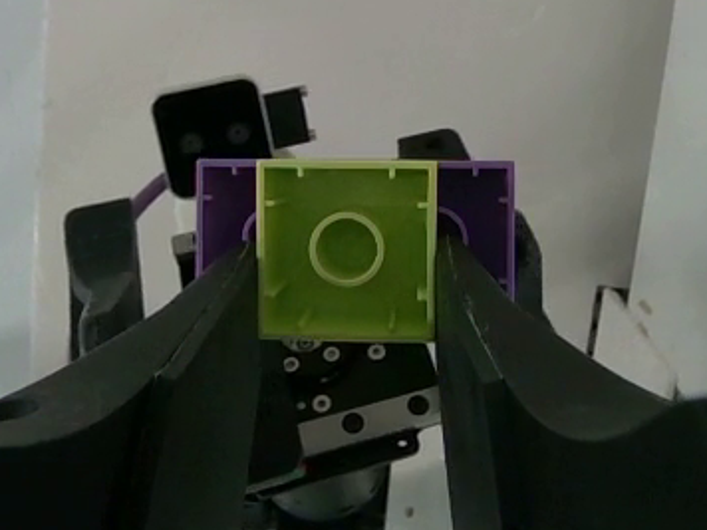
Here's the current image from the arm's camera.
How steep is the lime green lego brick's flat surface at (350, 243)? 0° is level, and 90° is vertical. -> 90°
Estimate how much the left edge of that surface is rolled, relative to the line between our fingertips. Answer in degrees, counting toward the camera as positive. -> -1
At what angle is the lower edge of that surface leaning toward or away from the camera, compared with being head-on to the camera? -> away by 5°
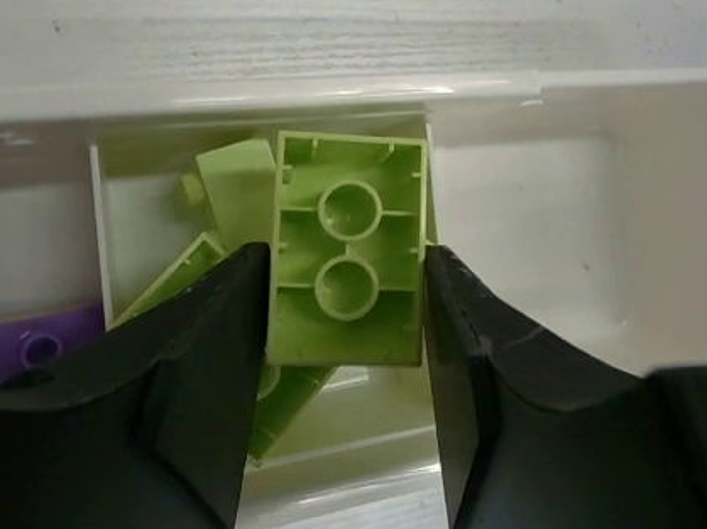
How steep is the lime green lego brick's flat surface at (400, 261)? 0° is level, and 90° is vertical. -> 14°
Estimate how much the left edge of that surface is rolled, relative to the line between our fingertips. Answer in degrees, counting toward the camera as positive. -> 6
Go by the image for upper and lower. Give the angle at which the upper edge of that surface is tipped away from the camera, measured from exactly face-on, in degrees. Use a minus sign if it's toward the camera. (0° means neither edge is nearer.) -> 1
